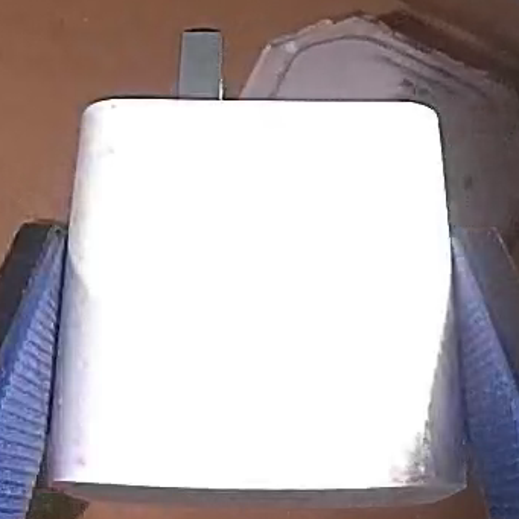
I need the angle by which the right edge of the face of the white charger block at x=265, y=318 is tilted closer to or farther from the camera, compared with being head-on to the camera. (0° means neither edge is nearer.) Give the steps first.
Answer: Normal (right, down, forward): x=-0.01, y=-0.13, z=-0.99
Result: 0 degrees
